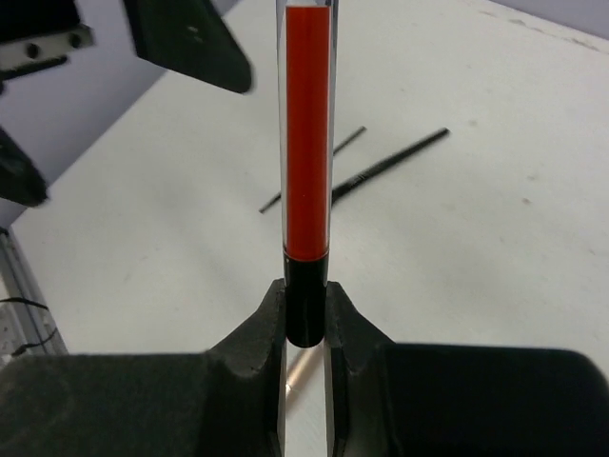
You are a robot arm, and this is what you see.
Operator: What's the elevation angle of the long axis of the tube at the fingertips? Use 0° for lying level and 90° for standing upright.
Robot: 53 degrees
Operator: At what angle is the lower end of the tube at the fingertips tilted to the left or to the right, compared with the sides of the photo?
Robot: right by 1 degree
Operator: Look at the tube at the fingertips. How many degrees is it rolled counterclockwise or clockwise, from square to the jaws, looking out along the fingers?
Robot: 0 degrees
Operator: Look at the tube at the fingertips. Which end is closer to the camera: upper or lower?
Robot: upper
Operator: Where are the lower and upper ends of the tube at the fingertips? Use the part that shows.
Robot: (308,347) and (304,0)
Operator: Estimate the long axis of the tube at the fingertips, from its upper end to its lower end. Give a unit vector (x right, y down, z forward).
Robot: (0.01, 0.84, 0.55)
